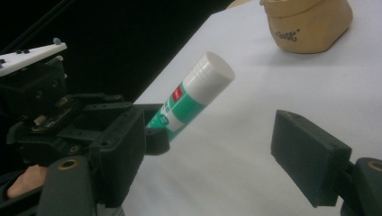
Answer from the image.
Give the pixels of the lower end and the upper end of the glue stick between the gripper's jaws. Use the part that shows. (157, 135) and (223, 60)
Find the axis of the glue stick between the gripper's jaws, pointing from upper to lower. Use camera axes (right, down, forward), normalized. (-0.60, 0.66, 0.45)
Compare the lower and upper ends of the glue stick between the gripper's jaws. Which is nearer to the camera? The upper end
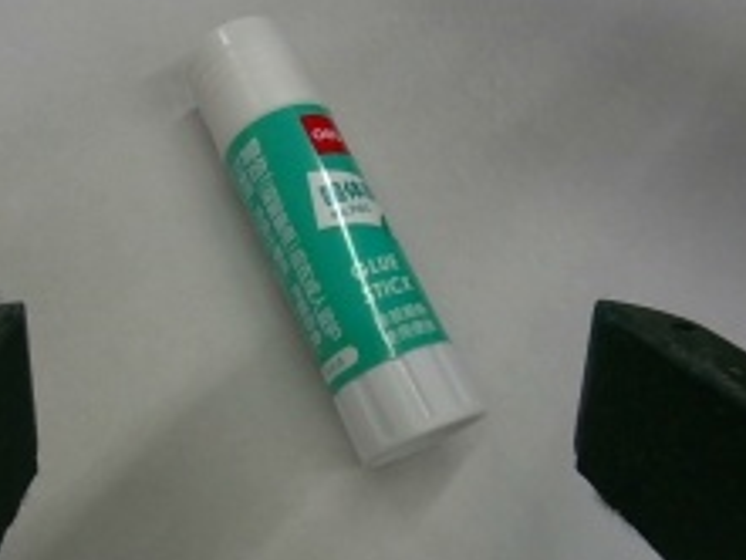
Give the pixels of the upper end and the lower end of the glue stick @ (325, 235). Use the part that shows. (217, 27) and (432, 442)
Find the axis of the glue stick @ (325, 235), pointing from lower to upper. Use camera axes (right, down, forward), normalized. (-0.44, -0.84, 0.30)
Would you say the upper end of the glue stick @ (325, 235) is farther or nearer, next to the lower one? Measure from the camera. Farther
